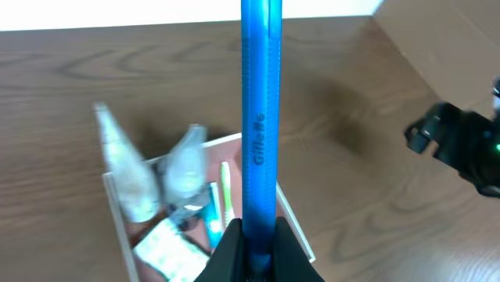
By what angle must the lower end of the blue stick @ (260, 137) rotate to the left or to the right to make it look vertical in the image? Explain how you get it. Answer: Ends: lower (258, 273); upper (261, 0)
Result: turn it 1° right
